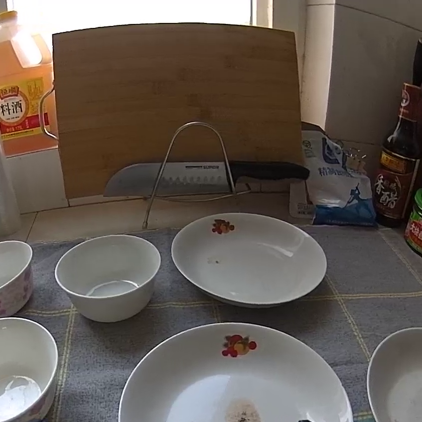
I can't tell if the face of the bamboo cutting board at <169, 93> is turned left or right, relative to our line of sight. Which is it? Right
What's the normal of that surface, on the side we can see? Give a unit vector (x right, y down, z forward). x=0.24, y=0.15, z=-0.96
